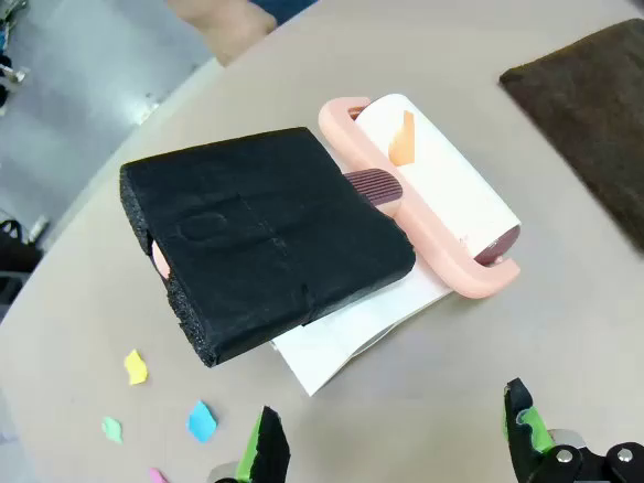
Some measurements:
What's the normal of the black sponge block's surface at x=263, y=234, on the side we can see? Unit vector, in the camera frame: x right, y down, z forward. (0.33, -0.56, -0.76)
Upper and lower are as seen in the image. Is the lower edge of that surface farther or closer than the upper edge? closer
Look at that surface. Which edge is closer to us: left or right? left
